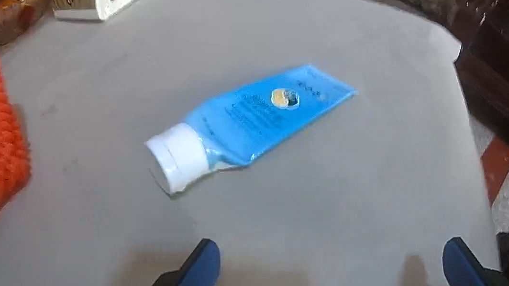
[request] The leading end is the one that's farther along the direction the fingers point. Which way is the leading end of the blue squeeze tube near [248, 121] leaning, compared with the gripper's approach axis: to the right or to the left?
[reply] right
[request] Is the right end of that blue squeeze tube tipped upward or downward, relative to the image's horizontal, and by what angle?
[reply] 27° up
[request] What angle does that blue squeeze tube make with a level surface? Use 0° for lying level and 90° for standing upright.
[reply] 6°
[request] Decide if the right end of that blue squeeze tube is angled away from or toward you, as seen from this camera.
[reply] away
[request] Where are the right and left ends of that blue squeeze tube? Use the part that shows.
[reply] [348, 74] and [152, 174]
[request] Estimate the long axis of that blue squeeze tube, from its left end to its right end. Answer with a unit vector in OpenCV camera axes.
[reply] x=0.78, y=-0.43, z=0.45
